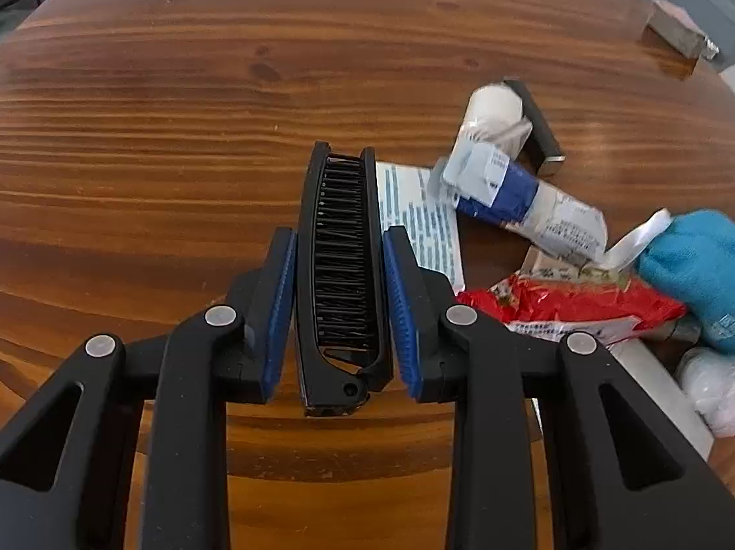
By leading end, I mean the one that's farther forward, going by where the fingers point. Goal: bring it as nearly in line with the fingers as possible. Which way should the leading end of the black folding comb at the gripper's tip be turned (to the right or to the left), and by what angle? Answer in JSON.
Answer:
{"turn": "left", "degrees": 1}
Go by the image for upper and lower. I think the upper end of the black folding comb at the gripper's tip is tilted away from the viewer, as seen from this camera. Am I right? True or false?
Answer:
true
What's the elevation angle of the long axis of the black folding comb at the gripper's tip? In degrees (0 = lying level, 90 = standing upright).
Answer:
9 degrees
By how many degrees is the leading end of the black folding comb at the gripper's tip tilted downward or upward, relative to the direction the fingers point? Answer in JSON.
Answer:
{"direction": "up", "degrees": 20}
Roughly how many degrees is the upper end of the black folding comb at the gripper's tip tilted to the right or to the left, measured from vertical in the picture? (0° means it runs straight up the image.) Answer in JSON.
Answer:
{"direction": "none", "degrees": 0}
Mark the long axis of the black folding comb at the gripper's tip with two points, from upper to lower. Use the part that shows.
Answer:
(341, 142) and (342, 415)
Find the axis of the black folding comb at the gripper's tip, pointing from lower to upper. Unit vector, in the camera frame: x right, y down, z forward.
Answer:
(-0.05, -0.82, 0.57)
